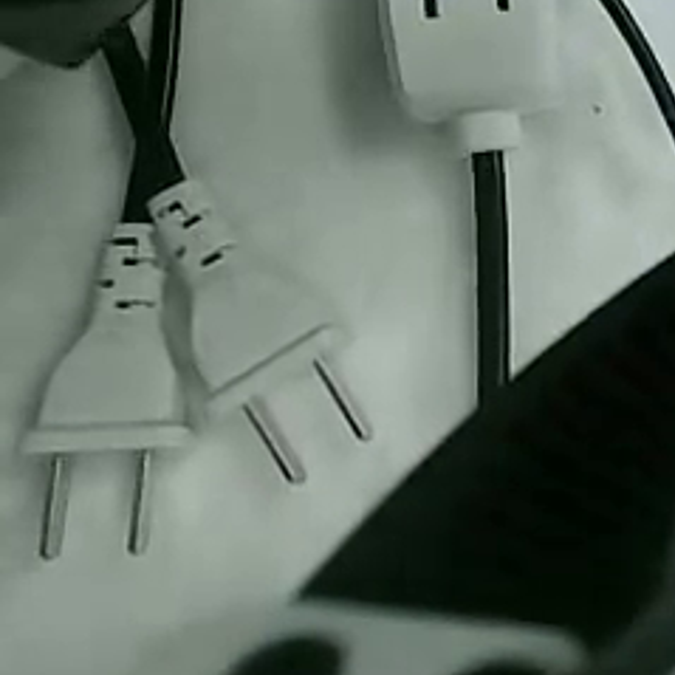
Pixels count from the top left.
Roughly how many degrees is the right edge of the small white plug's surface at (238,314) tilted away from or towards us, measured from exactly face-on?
13 degrees towards
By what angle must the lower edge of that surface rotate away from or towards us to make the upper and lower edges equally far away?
turn it 3 degrees away from us
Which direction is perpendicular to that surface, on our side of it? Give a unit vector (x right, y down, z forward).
x=-0.16, y=-0.03, z=-0.99
